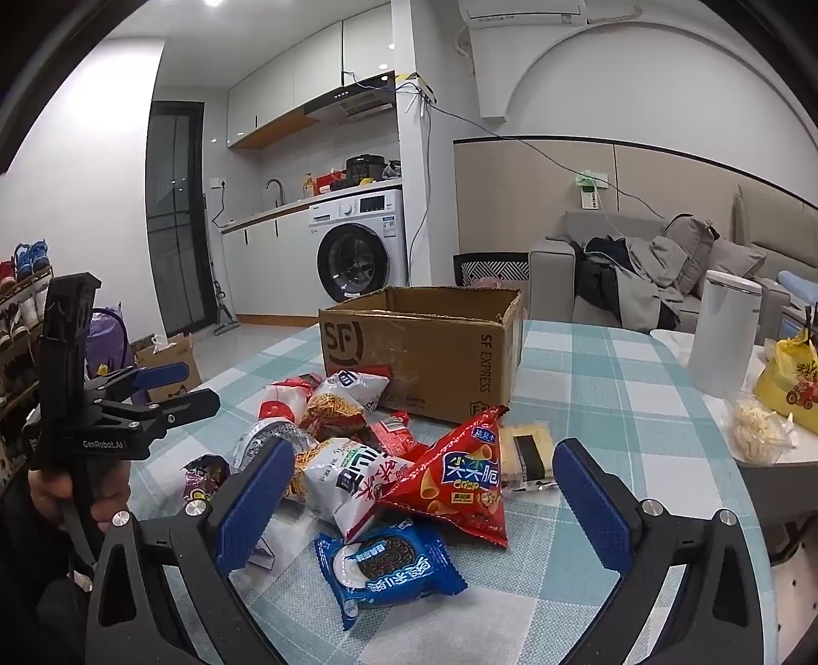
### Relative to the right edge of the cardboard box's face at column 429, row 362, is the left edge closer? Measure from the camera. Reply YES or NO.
NO

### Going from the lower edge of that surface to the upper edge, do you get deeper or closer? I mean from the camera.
closer

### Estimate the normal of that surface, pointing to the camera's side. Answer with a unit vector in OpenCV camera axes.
x=-0.47, y=0.31, z=-0.83

